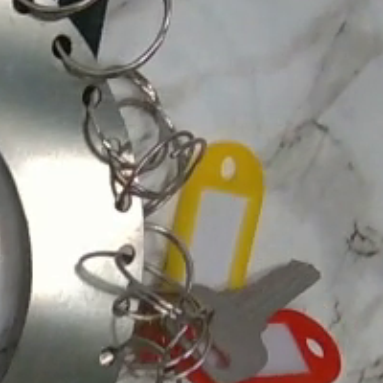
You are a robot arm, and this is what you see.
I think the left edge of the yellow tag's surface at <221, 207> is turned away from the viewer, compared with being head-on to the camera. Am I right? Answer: no
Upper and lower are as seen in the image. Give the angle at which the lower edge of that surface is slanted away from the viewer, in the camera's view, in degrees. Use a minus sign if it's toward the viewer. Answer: 7
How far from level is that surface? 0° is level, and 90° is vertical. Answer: 0°
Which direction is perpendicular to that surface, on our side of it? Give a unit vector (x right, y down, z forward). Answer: [0.62, 0.07, -0.78]
